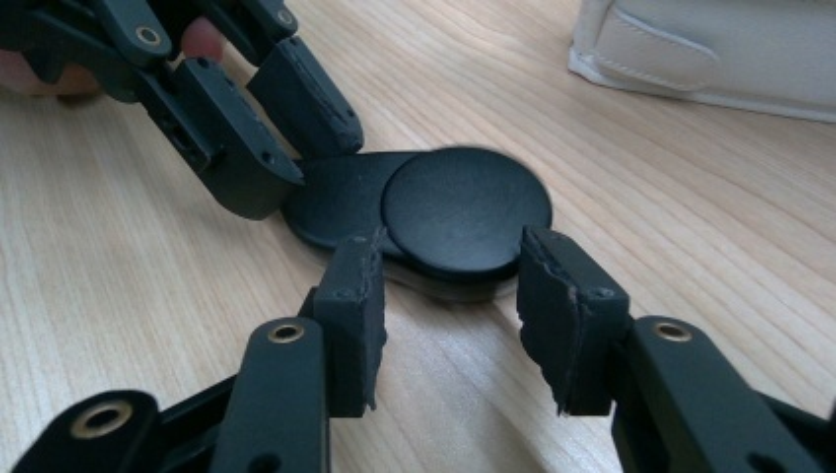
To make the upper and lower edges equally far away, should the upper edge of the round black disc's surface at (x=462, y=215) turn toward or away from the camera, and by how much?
turn it toward the camera by 36 deg

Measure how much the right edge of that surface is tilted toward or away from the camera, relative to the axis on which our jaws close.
toward by 1 deg

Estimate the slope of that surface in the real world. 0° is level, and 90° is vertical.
3 deg

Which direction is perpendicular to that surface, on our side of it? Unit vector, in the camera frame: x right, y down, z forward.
x=-0.01, y=-0.54, z=-0.84

